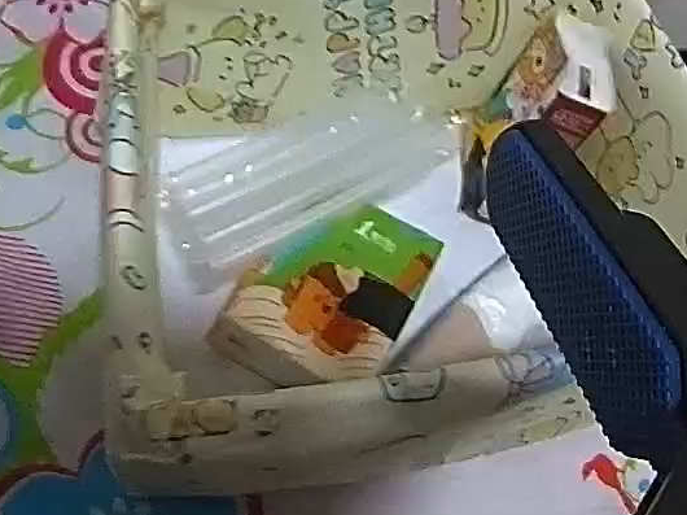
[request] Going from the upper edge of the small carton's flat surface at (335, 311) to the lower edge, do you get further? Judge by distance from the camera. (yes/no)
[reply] no
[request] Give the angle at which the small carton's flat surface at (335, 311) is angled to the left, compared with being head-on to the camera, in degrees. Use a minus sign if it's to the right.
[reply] -22
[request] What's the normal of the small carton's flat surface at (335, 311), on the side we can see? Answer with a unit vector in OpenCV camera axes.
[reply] x=0.36, y=-0.38, z=-0.85
